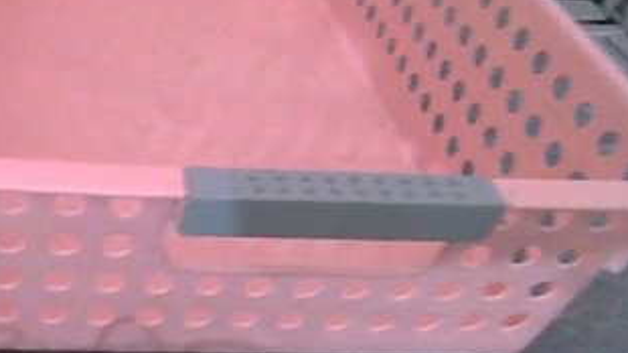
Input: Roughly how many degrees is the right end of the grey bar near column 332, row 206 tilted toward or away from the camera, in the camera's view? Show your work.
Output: Ends: right column 503, row 210; left column 182, row 202
Axis, left to right (right, down, forward): [0.92, 0.05, 0.38]
Result: 25 degrees away
